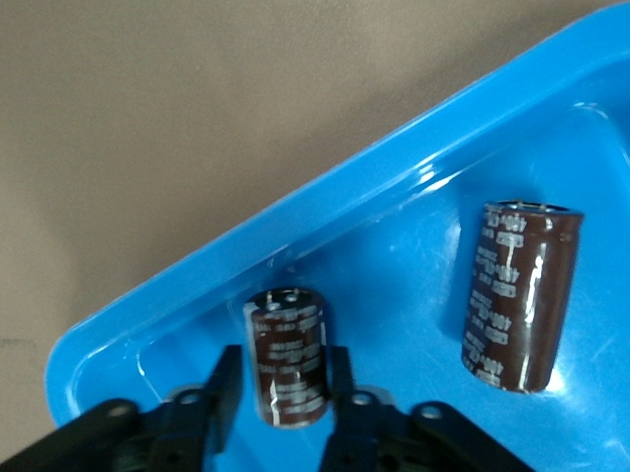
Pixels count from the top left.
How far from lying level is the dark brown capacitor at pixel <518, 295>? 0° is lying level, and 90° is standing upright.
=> 2°
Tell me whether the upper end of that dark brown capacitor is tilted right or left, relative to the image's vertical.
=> right
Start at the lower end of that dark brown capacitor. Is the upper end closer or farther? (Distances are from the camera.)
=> closer
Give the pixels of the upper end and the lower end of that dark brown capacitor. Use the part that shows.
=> <535, 203> and <500, 388>
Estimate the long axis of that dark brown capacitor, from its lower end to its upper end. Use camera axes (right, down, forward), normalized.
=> (0.05, -0.97, -0.23)
